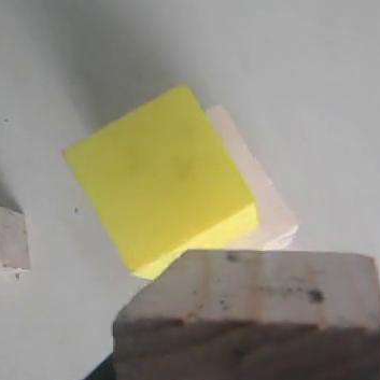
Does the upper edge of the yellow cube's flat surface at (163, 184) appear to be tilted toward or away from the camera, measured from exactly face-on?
away
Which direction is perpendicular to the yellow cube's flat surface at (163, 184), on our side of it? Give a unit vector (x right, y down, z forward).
(-0.14, -0.21, -0.97)
